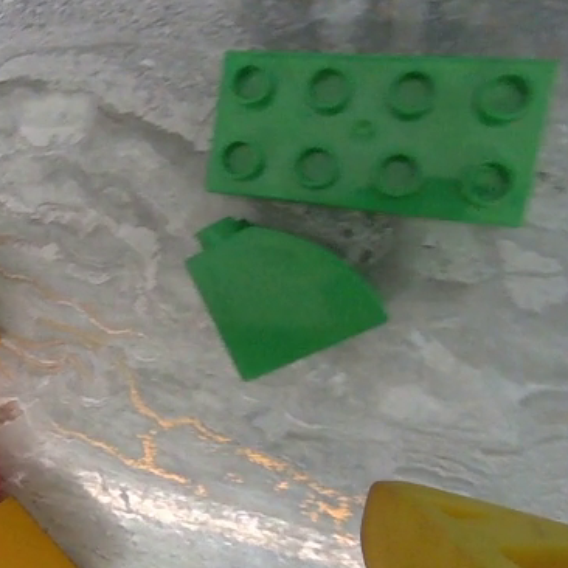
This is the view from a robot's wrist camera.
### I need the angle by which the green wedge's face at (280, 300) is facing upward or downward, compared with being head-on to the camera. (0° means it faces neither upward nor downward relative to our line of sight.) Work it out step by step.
Normal (right, down, forward): (-0.12, 0.07, -0.99)
Result: Downward by 6°

